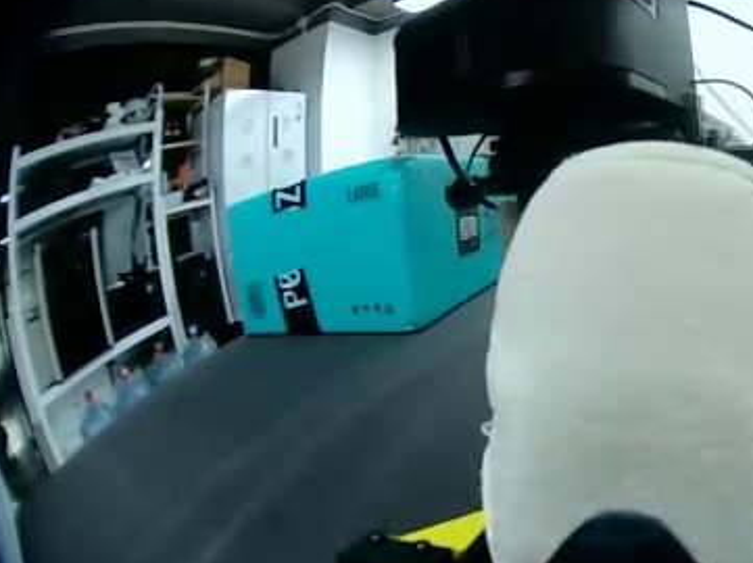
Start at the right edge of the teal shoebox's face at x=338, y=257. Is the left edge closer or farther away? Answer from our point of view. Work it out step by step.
Normal (right, down, forward): x=-0.58, y=0.25, z=-0.78
Result: farther away
